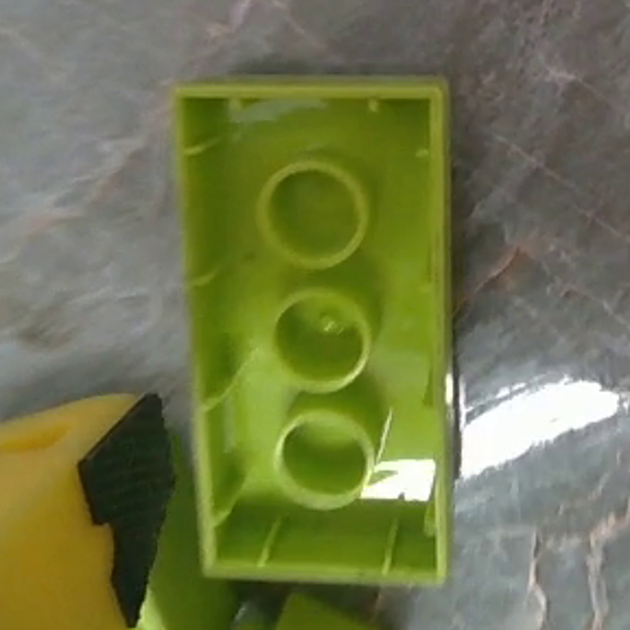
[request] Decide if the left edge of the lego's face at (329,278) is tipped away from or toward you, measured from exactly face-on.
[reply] Away from me
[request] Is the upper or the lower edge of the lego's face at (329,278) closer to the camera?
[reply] The upper edge
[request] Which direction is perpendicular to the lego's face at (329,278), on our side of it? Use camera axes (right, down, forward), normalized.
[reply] x=-0.28, y=0.42, z=-0.86
